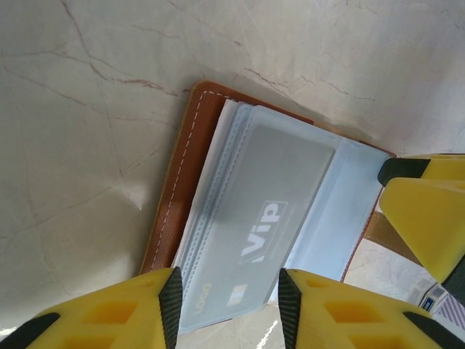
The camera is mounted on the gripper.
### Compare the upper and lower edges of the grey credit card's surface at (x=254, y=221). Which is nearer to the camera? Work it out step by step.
Normal (right, down, forward): (0.58, 0.37, -0.72)
Result: Upper.

